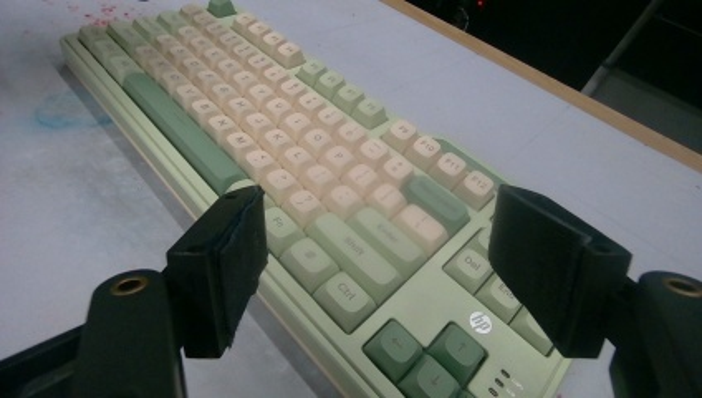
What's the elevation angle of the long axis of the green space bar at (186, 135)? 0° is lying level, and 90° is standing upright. 1°.
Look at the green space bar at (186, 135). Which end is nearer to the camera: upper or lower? The lower end.
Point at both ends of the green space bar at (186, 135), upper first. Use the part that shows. (129, 75) and (235, 187)
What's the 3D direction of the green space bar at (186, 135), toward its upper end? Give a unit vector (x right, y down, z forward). (-0.69, -0.61, 0.40)
